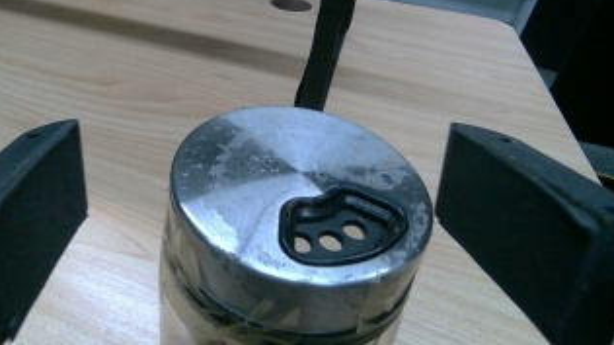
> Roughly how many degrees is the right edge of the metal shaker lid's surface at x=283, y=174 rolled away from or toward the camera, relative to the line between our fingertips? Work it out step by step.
Normal (right, down, forward): [0.18, -0.72, -0.67]
Line between the fingertips: [0.98, -0.01, 0.20]
Result: Away from the camera by 3°
